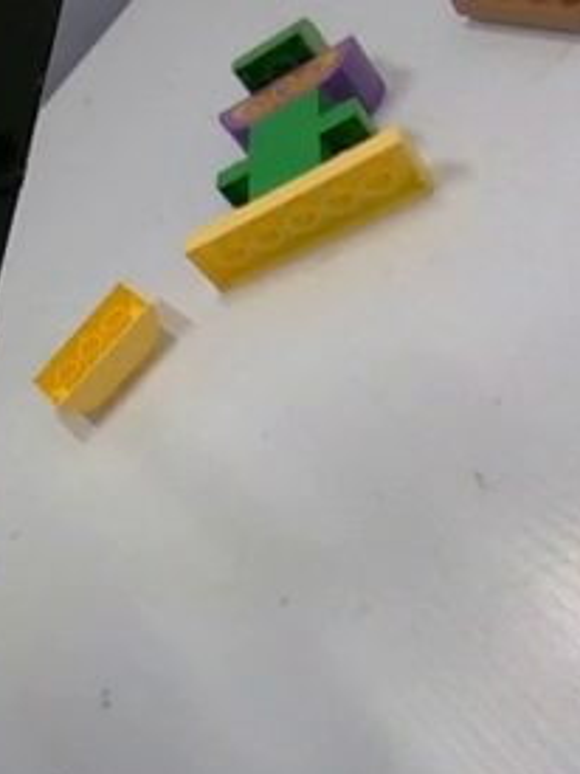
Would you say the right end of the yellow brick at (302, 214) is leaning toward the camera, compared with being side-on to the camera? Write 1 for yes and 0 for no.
1
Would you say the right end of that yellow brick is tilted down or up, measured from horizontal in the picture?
up
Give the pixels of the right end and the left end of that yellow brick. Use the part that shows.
(421, 153) and (194, 269)
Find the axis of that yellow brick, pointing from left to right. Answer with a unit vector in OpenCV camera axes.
[0.88, -0.34, -0.33]
